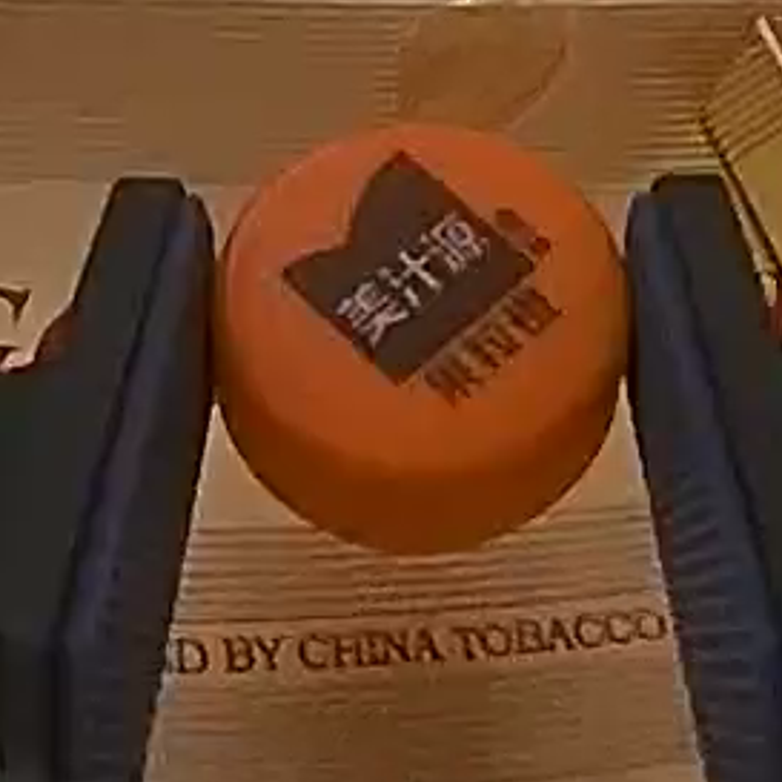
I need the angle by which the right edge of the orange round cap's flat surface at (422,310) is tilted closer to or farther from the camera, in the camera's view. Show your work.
Normal (right, down, forward): [0.02, -0.37, -0.93]
Result: 2 degrees farther
